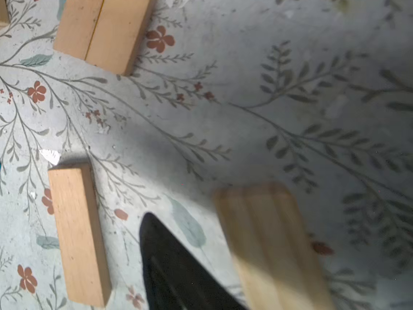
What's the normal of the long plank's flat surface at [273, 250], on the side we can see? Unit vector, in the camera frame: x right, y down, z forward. [0.02, 0.22, -0.98]
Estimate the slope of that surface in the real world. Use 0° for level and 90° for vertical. 0 deg
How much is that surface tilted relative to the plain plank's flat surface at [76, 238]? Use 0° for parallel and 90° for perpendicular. 1 deg
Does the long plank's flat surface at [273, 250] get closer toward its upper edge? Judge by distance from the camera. Yes
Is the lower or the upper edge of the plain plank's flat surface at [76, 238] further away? Lower
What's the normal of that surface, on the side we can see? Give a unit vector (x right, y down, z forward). [0.03, 0.22, -0.98]
